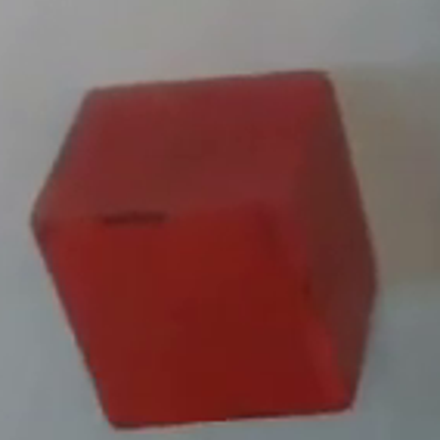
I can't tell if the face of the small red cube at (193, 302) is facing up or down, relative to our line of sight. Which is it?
down
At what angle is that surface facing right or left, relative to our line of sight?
14° left
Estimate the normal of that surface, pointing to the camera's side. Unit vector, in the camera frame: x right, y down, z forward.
(-0.19, 0.54, -0.82)
